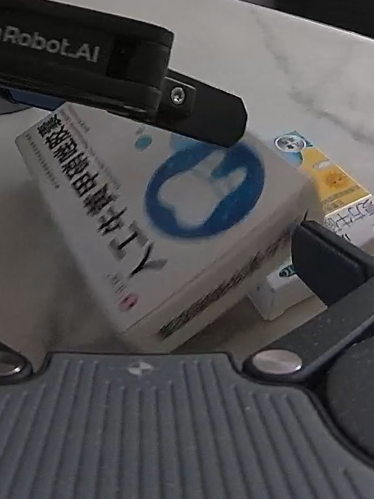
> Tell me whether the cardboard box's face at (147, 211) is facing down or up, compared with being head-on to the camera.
Up
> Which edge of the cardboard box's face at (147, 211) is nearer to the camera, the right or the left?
Right
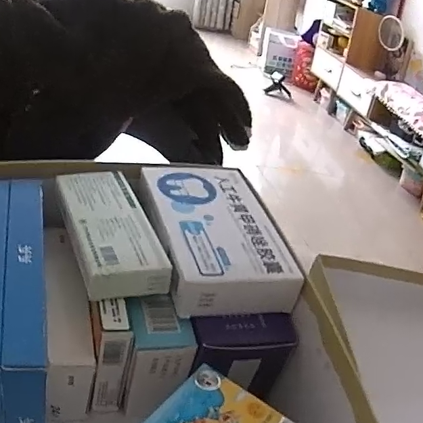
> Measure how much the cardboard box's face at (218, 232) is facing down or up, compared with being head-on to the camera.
Up by 54 degrees
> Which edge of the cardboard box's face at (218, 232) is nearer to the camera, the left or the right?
Left
